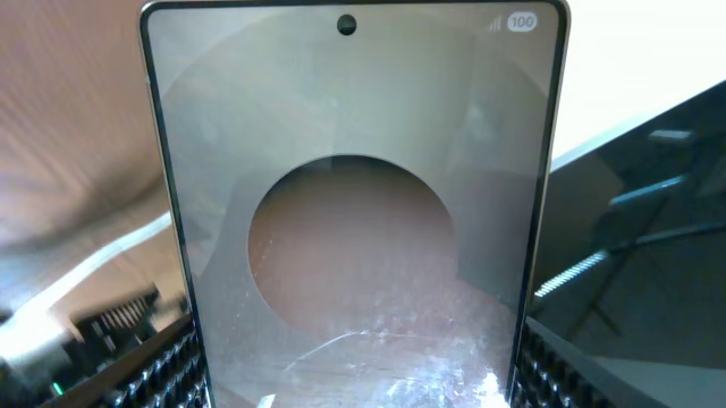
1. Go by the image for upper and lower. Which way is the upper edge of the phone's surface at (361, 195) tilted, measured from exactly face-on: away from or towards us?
Towards
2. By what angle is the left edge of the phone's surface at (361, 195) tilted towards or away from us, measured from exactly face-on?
3 degrees away
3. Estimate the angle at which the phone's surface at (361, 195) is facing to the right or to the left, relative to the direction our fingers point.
2 degrees left
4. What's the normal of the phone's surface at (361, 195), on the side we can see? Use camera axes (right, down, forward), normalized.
x=-0.05, y=0.29, z=-0.96
